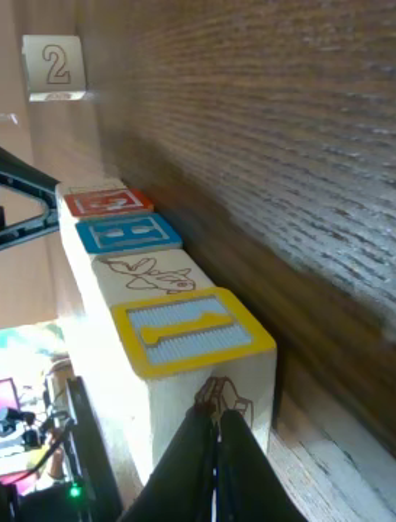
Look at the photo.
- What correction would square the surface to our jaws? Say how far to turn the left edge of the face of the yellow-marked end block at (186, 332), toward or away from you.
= 0 degrees
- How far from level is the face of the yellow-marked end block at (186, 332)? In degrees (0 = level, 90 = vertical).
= 88 degrees
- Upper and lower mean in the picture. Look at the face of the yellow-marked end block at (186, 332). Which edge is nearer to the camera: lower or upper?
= the lower edge
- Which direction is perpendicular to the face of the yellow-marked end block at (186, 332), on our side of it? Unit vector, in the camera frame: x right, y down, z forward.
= (-0.02, -0.89, -0.46)
